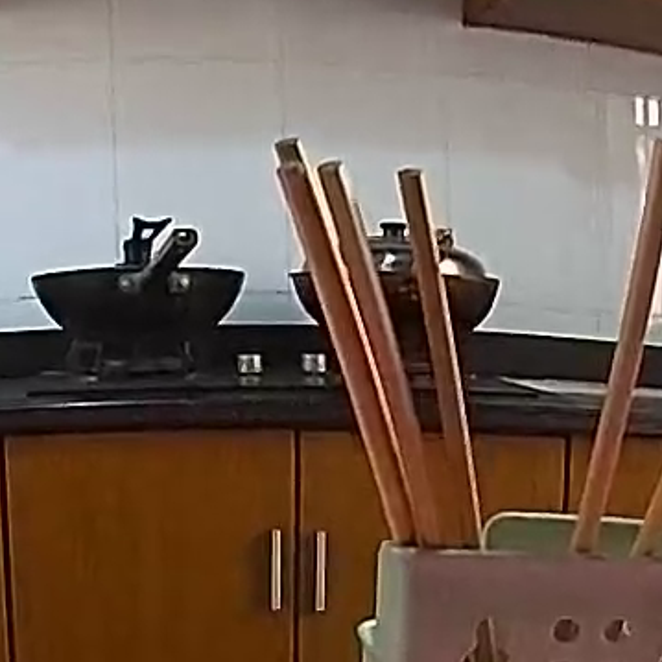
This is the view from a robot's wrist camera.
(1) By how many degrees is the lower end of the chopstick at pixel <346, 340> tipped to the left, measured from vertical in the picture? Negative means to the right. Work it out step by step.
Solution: Ends: lower <405, 544>; upper <281, 140>
Result: -17
